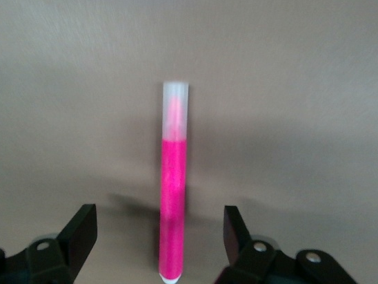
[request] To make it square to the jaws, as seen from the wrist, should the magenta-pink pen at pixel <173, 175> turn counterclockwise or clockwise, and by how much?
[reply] Turn it 3 degrees counterclockwise
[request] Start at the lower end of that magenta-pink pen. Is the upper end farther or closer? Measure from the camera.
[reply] Closer
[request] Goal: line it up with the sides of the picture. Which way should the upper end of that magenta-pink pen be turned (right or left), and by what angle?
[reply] Turn it 2 degrees left
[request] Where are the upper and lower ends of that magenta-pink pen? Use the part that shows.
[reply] <176, 81> and <170, 283>
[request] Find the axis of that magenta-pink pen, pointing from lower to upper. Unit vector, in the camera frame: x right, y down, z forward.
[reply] [0.04, -0.99, -0.17]
